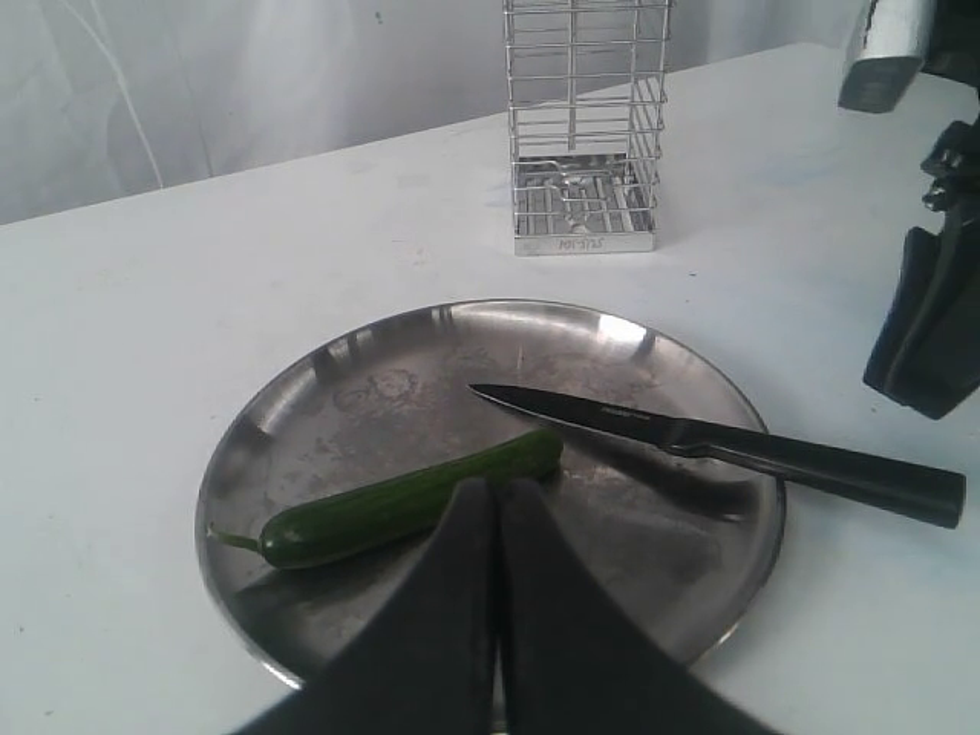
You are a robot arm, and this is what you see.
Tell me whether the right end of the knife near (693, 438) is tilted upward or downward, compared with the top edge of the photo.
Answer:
Down.
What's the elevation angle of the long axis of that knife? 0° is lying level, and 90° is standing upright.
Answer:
13 degrees.
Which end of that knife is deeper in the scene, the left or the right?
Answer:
Left.
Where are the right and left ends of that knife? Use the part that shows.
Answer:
(964, 500) and (470, 387)
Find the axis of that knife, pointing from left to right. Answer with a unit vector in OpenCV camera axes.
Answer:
[0.75, 0.15, -0.65]
